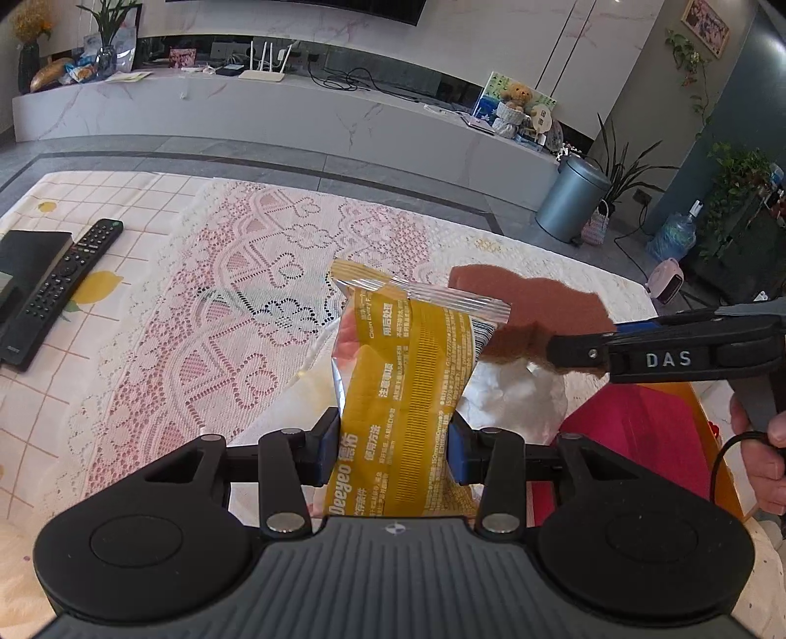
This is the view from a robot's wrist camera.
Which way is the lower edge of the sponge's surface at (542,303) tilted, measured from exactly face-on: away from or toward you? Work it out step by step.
Normal (right, down, forward): [0.11, -0.74, -0.66]
Result: Toward
